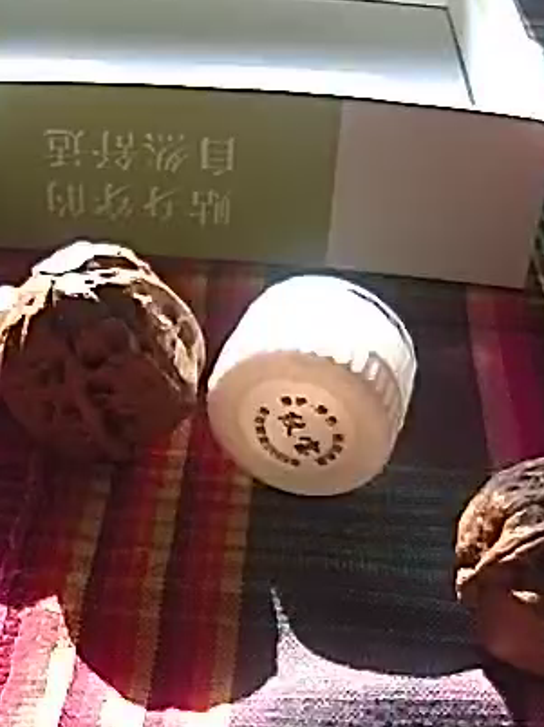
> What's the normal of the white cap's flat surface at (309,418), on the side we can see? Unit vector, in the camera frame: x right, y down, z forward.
x=-0.27, y=0.56, z=-0.78
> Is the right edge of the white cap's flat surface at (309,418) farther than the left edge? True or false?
false
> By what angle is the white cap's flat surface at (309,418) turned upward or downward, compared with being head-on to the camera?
38 deg down
